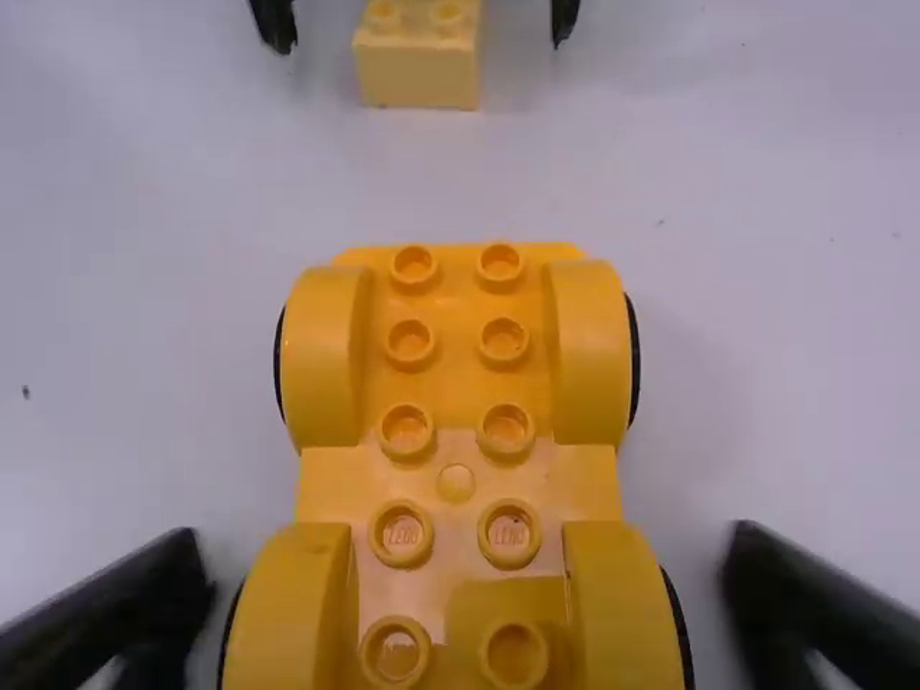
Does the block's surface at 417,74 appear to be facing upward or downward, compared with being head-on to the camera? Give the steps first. Normal (right, down, forward): (-0.11, 0.86, -0.50)
Result: down
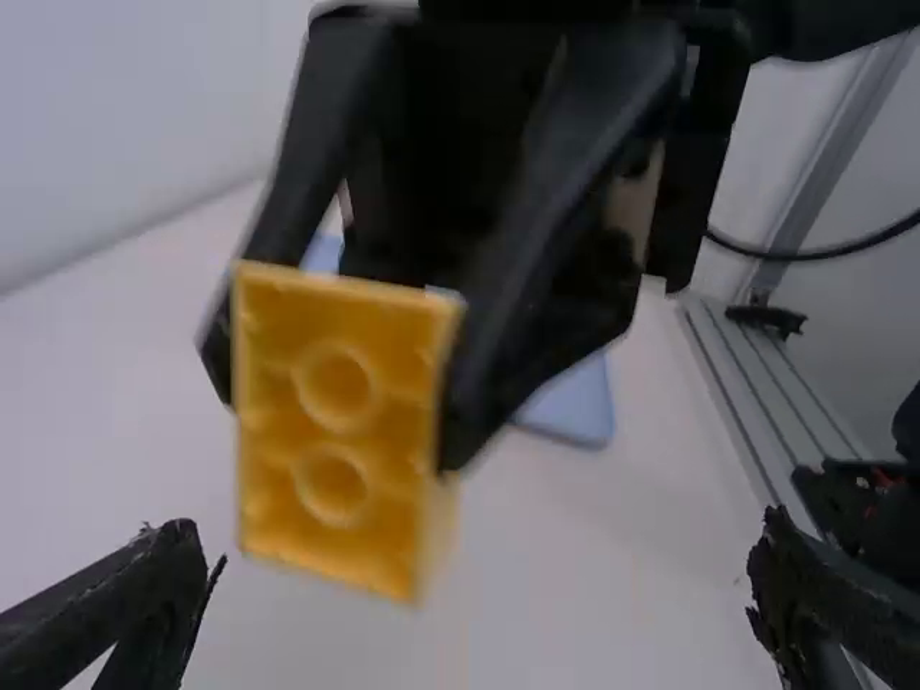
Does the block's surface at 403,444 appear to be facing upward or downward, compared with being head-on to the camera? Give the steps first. Normal (right, down, forward): (-0.31, 0.13, -0.94)
Result: down
